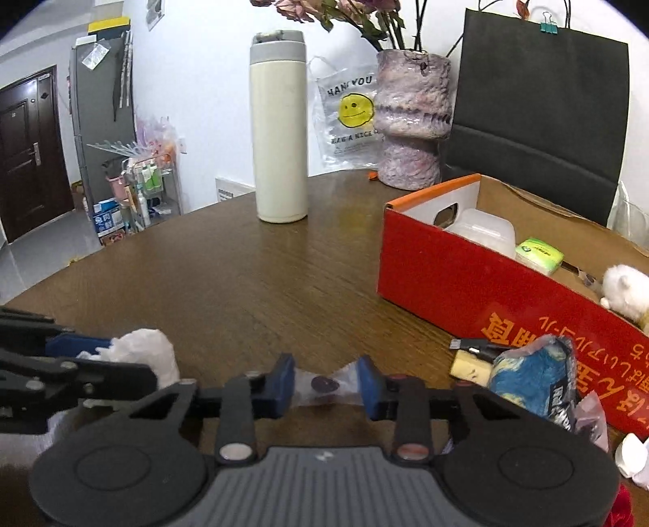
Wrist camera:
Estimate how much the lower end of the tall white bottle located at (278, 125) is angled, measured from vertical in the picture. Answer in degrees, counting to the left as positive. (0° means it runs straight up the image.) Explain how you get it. Ends: lower (283, 223); upper (276, 29)
Result: -2
